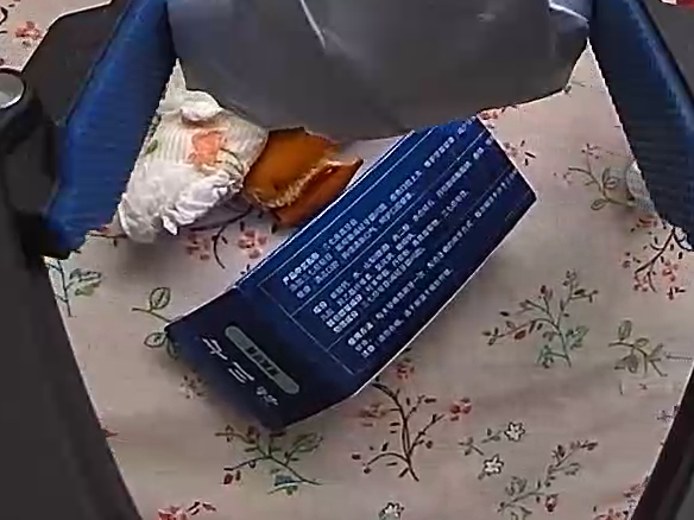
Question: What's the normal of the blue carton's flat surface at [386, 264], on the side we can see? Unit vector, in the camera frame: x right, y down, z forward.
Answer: x=0.32, y=0.01, z=-0.95

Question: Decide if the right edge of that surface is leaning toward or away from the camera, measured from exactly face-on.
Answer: Away.

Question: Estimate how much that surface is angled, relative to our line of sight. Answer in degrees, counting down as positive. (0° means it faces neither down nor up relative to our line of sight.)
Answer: 0

